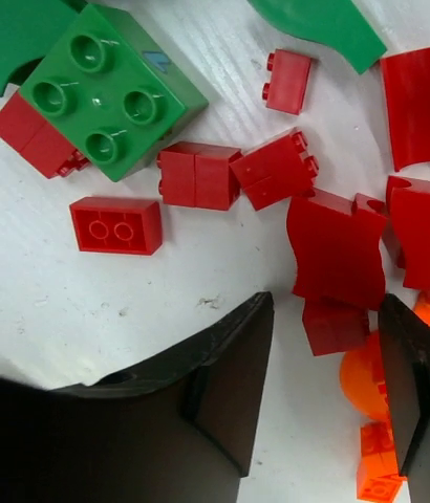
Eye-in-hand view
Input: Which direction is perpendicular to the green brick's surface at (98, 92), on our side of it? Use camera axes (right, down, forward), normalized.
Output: x=-0.26, y=0.42, z=-0.87
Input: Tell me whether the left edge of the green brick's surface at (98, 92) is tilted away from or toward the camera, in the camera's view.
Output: away
